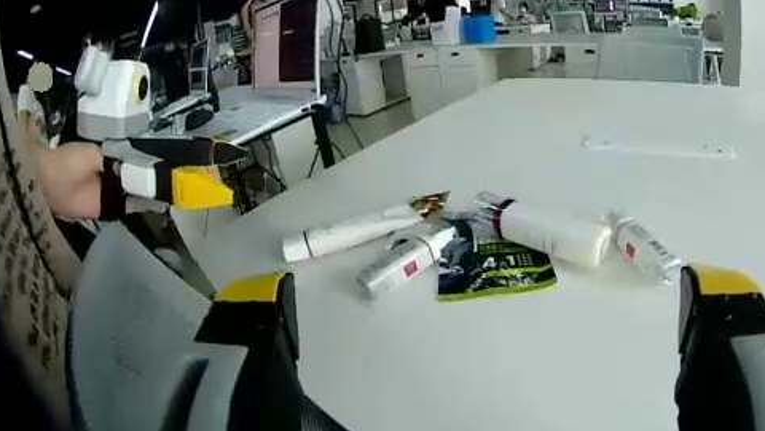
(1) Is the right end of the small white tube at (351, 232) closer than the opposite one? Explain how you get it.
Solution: Ends: right (418, 210); left (283, 252)
Axis, left to right (right, down, forward): (0.92, -0.30, 0.26)
Result: no
